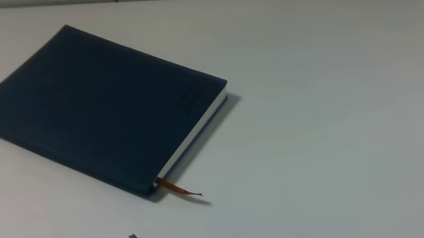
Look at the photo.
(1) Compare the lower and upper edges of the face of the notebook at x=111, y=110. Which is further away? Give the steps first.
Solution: Normal (right, down, forward): [-0.05, -0.70, -0.71]
Result: upper
